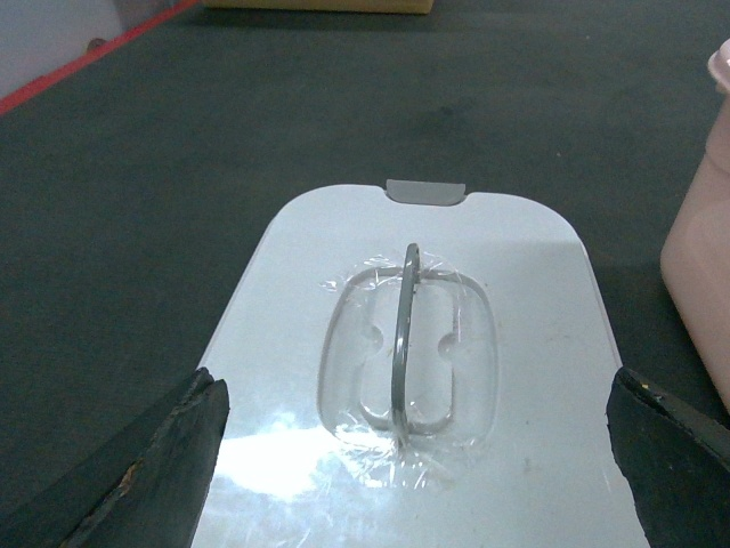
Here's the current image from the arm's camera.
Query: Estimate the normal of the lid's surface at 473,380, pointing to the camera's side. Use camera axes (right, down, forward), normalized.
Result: x=-0.05, y=-0.73, z=-0.68
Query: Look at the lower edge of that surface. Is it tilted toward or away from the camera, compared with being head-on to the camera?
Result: toward
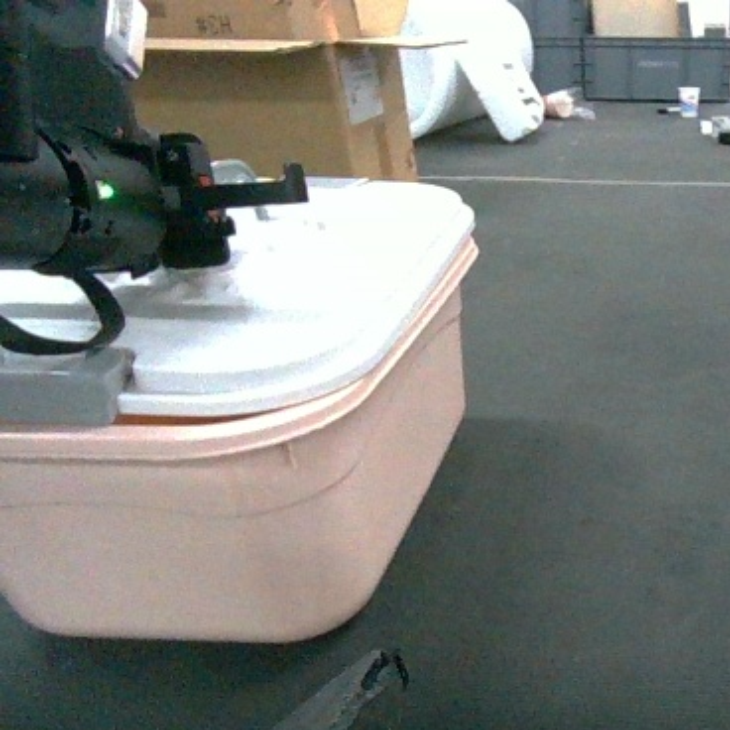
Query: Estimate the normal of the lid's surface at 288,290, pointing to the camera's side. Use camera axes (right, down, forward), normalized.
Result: x=-0.13, y=-0.91, z=-0.39
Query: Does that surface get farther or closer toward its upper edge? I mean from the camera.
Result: farther
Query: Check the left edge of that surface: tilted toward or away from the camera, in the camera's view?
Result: away
